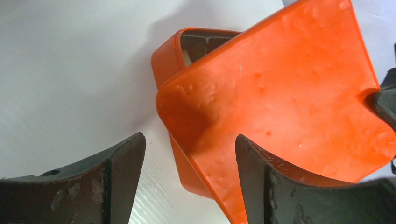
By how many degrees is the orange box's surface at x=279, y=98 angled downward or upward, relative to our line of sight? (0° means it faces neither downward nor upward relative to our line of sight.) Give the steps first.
Normal (right, down, forward): x=0.18, y=0.14, z=-0.97
Result: down by 6°
